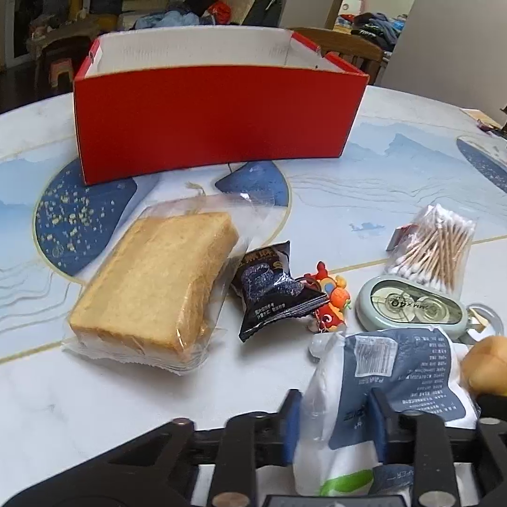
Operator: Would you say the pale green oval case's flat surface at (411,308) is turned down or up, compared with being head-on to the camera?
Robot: up
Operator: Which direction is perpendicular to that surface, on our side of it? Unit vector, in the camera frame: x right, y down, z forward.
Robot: (-0.01, -0.74, -0.68)
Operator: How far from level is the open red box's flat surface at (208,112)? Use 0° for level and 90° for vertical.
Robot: 87 degrees
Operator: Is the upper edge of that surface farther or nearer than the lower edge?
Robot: nearer
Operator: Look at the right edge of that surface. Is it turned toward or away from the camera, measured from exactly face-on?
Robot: away
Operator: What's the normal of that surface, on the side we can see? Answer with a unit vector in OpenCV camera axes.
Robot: (0.33, 0.73, -0.60)
